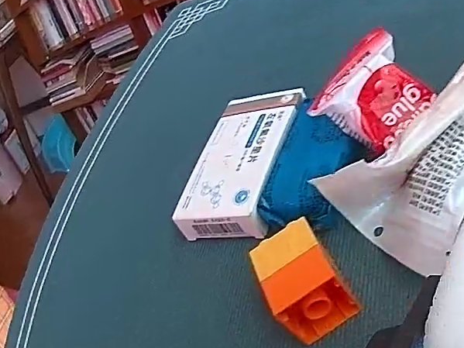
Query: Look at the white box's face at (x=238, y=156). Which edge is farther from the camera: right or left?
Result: left
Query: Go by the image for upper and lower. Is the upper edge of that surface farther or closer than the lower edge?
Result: farther
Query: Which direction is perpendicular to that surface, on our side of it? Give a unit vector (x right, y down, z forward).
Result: x=-0.50, y=-0.66, z=-0.56
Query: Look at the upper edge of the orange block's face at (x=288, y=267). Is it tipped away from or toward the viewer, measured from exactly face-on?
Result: away
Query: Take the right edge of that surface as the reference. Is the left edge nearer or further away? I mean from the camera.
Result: further away
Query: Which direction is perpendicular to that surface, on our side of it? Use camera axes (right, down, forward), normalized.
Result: x=-0.50, y=-0.65, z=-0.57
